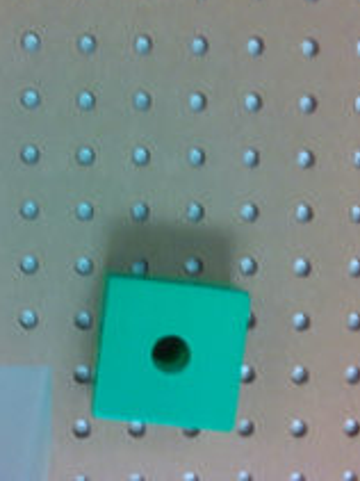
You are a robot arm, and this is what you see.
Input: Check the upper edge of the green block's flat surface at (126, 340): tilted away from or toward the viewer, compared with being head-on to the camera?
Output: Toward the viewer.
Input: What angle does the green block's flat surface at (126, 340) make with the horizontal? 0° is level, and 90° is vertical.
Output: 0 degrees.
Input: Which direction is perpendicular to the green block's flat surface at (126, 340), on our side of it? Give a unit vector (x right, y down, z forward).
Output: [0.18, 0.10, -0.98]
